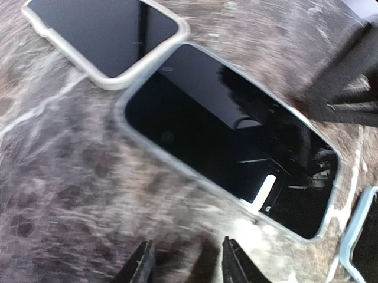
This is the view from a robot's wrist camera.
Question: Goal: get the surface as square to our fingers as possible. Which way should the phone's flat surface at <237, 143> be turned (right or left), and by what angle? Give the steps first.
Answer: Normal (right, down, forward): (0.17, -0.25, -0.95)
Fingers: (-0.02, -0.40, 0.92)
Result: Turn it 12 deg left

